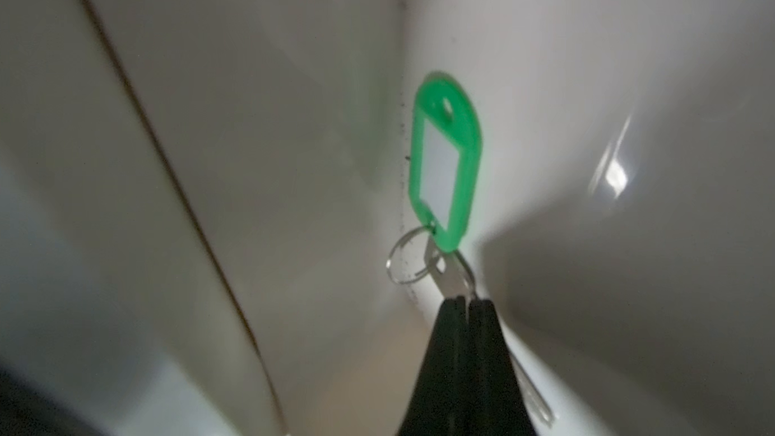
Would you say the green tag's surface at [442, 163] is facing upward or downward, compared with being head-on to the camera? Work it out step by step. Normal (right, down, forward): [-0.80, 0.46, -0.39]
Result: downward
